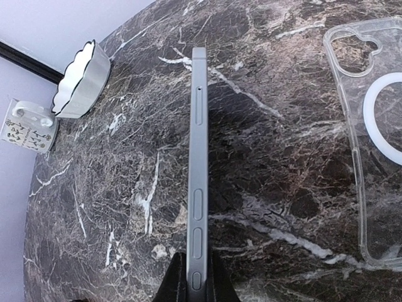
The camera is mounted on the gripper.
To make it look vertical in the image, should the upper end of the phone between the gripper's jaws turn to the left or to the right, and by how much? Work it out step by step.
Ends: upper <200, 48>; lower <196, 301>
Result: Turn it left by 1°.
